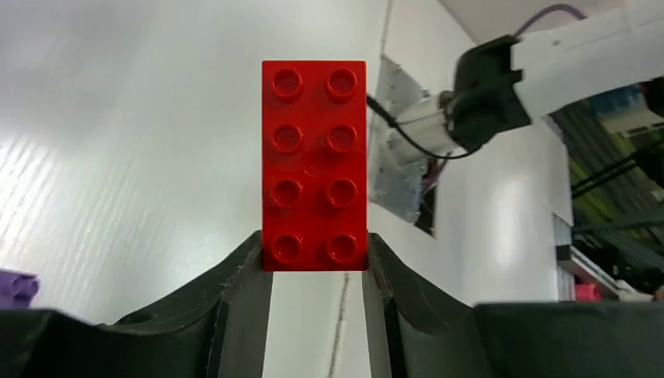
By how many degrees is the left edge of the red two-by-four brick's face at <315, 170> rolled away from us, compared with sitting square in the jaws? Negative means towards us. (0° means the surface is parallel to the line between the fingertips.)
0
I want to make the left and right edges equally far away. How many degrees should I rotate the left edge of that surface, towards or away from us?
turn it 3° towards us
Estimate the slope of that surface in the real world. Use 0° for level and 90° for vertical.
44°
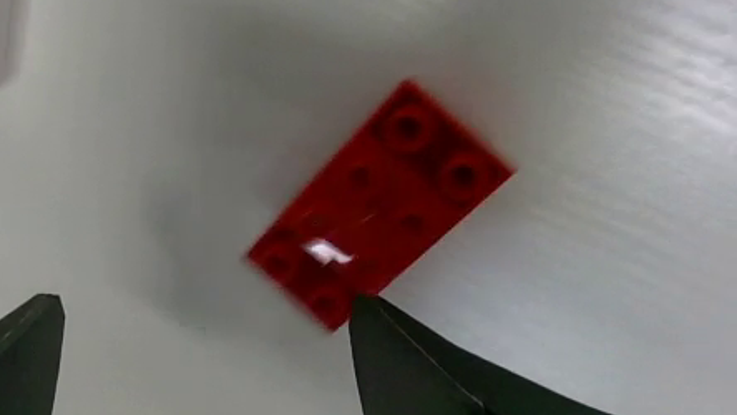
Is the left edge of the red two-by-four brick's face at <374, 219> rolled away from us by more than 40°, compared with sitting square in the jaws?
no
